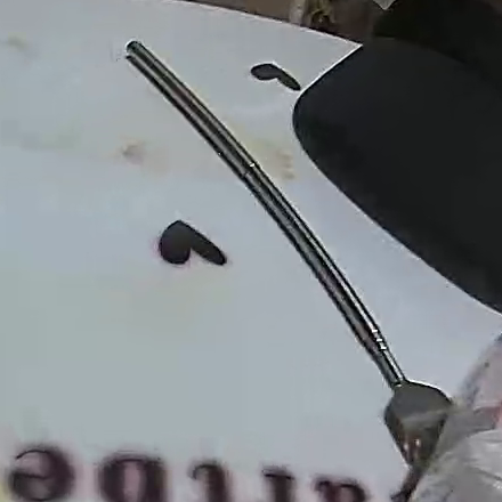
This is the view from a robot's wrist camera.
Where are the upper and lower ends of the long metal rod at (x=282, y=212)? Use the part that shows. (x=127, y=44) and (x=408, y=403)
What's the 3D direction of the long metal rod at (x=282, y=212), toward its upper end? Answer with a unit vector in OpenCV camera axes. (-0.48, -0.69, 0.54)
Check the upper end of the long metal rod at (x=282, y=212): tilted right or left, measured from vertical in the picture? left
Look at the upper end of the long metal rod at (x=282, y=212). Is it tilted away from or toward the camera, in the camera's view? away
